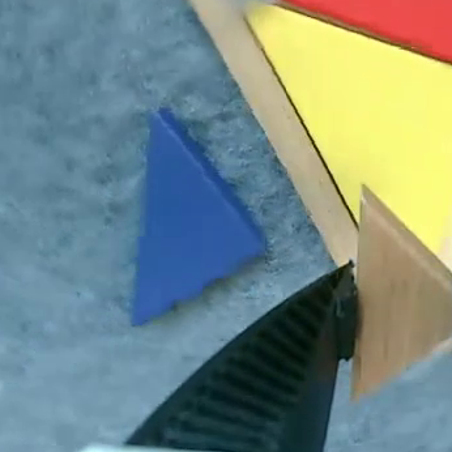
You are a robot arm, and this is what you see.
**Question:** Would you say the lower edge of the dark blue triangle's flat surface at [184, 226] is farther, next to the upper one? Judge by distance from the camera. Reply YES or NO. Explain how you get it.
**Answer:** Normal (right, down, forward): [-0.30, 0.32, -0.90]
Result: YES

